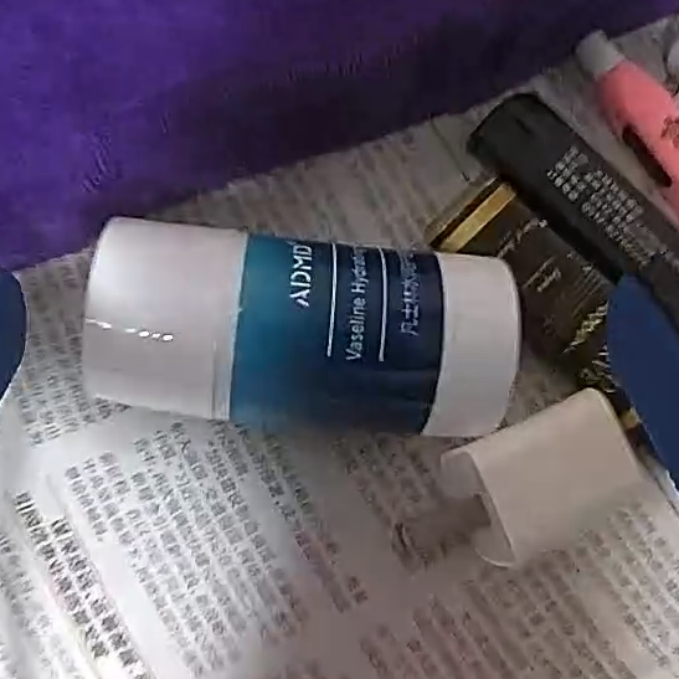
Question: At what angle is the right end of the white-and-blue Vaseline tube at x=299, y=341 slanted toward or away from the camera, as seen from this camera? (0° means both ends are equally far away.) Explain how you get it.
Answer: Ends: right x=519, y=363; left x=82, y=303
Axis, left to right (right, down, forward): x=0.99, y=0.13, z=0.10
Result: Away from the camera by 3°.

